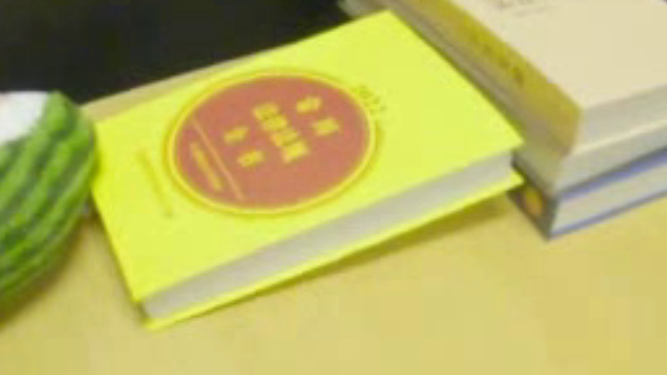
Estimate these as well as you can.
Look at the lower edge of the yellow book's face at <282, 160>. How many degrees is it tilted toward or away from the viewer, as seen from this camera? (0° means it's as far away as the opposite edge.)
43 degrees toward.
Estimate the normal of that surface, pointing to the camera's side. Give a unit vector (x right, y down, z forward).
x=-0.07, y=-0.66, z=-0.75
